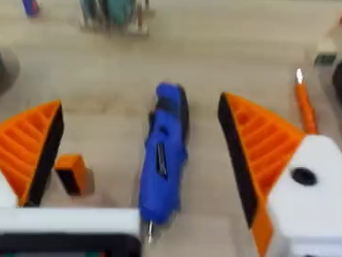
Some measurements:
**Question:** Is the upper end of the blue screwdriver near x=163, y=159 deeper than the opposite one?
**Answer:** yep

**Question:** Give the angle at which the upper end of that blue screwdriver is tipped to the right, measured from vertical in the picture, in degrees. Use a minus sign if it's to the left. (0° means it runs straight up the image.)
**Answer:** 9

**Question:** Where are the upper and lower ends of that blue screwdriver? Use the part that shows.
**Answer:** x=175, y=84 and x=151, y=242

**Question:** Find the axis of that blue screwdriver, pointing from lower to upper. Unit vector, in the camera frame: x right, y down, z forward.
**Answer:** x=0.13, y=-0.82, z=0.55

